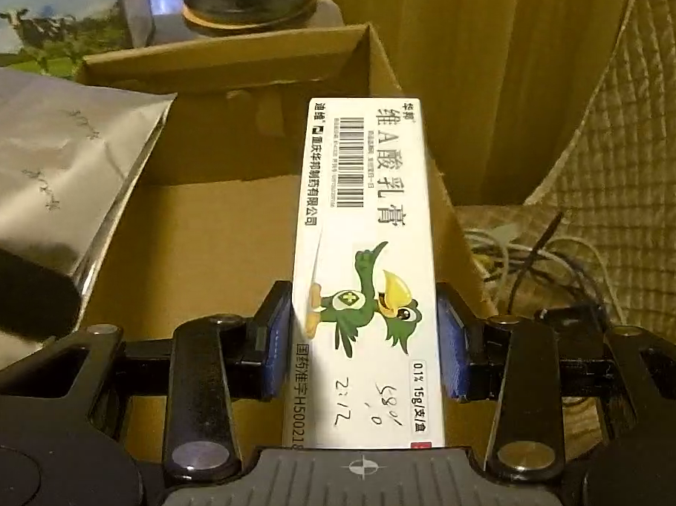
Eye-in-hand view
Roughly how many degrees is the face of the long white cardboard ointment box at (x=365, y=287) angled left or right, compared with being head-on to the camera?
1° left

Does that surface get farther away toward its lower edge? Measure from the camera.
no

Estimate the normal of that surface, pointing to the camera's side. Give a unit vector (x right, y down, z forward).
x=-0.05, y=-0.51, z=-0.86

